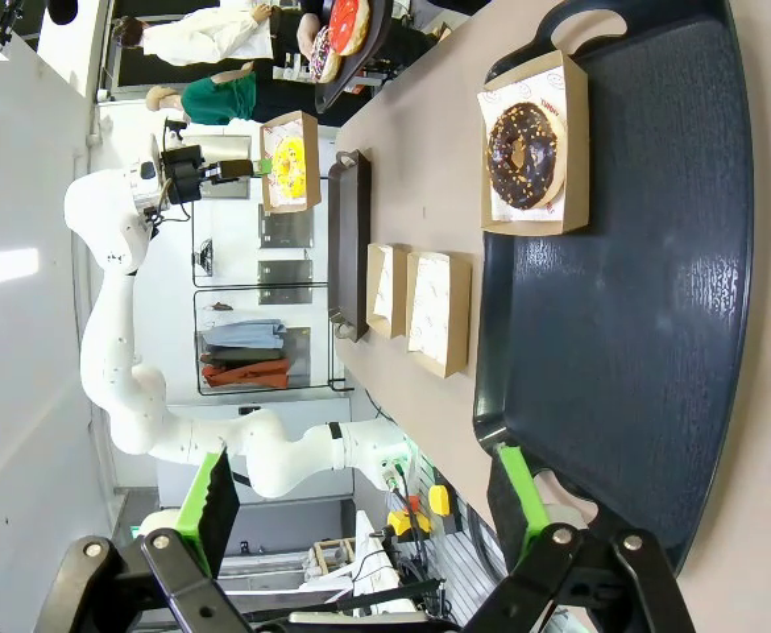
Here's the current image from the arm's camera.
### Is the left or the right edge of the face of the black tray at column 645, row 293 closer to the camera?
right

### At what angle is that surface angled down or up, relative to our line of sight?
0°

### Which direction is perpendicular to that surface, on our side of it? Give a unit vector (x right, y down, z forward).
[-0.94, 0.03, -0.33]

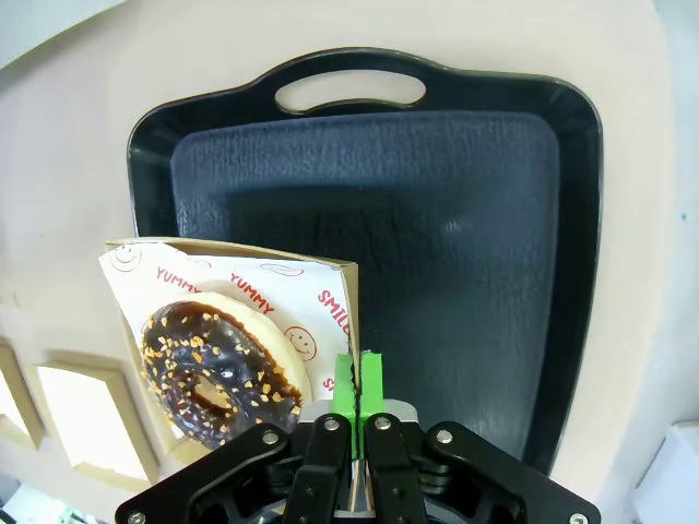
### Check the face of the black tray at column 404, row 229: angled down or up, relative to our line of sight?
down

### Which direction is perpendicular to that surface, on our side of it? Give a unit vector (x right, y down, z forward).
[-0.12, 0.27, -0.95]

